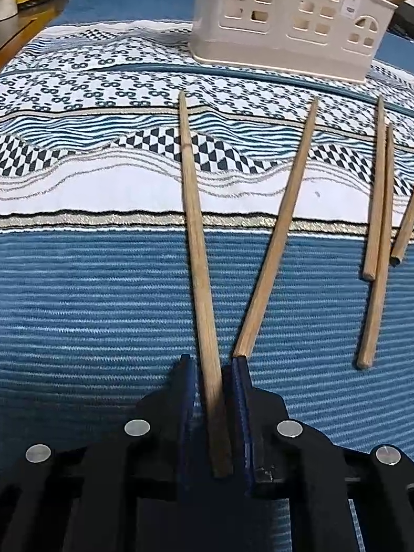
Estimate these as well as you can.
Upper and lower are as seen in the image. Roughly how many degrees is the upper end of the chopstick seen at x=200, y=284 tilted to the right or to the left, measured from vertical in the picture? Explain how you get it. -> Ends: upper x=180, y=90; lower x=223, y=477
Result: to the left by 6°
